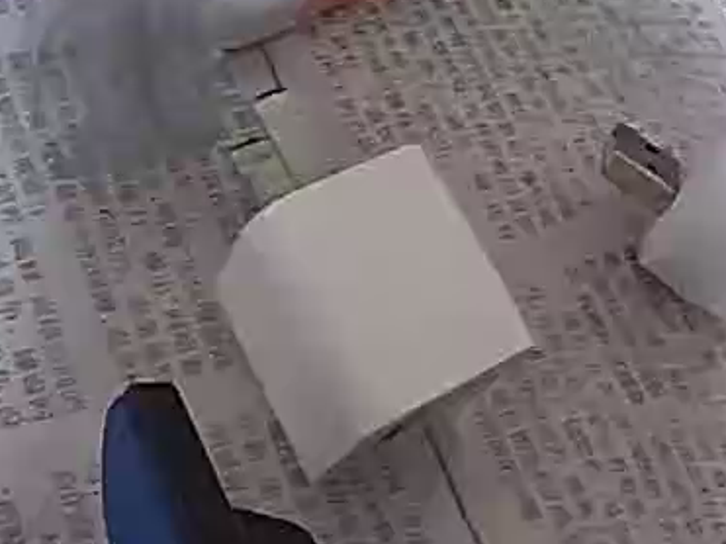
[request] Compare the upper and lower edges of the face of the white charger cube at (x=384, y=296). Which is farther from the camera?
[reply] The upper edge
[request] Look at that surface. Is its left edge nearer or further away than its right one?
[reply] Nearer
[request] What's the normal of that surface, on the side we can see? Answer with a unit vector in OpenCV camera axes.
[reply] (0.34, -0.40, -0.85)
